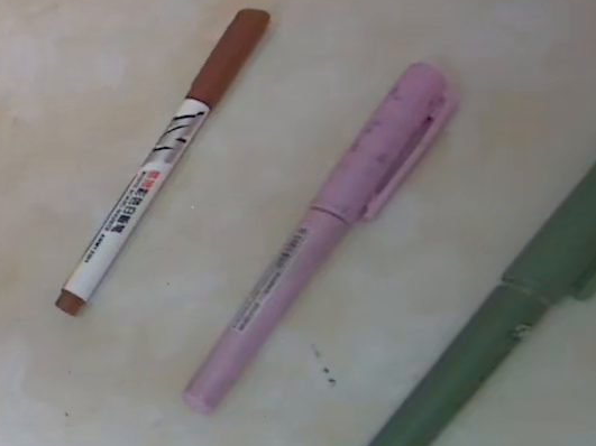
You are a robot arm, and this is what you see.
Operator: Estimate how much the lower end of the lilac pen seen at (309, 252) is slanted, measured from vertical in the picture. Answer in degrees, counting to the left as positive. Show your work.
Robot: Ends: lower (191, 406); upper (447, 71)
Result: 37
